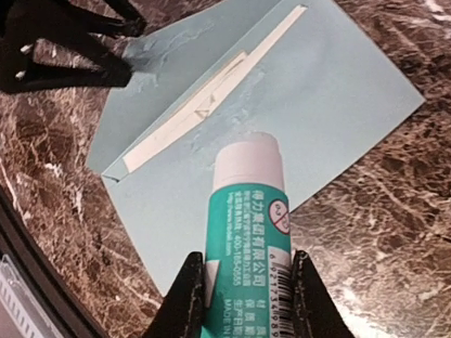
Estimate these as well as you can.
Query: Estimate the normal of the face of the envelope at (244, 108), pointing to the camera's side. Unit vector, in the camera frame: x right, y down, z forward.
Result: (-0.48, 0.01, -0.88)
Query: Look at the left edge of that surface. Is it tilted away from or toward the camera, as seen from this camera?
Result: Away from the camera.
